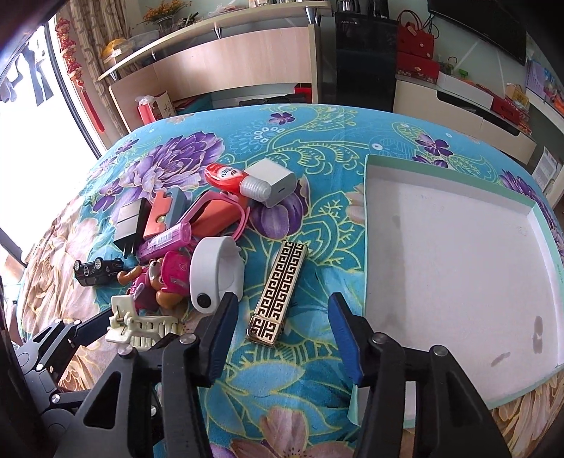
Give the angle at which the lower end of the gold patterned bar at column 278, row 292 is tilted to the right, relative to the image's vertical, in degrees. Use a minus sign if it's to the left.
-18
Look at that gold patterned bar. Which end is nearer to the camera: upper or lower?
lower
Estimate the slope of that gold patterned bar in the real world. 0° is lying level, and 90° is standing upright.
3 degrees
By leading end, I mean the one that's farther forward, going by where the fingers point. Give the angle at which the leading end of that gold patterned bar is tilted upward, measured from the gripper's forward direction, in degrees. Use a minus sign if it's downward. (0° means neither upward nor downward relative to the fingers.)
40
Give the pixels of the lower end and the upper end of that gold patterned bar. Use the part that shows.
column 260, row 344 and column 295, row 241
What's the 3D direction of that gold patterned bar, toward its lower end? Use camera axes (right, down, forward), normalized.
x=-0.29, y=0.75, z=-0.60
